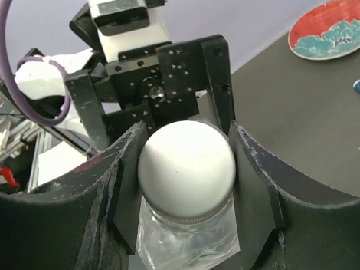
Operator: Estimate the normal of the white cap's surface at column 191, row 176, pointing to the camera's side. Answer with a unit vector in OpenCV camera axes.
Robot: [-0.04, -0.18, -0.98]
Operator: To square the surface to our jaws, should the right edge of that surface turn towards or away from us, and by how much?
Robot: 0°
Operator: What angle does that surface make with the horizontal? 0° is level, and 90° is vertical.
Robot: 40°
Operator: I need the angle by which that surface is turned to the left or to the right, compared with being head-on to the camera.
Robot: 0°
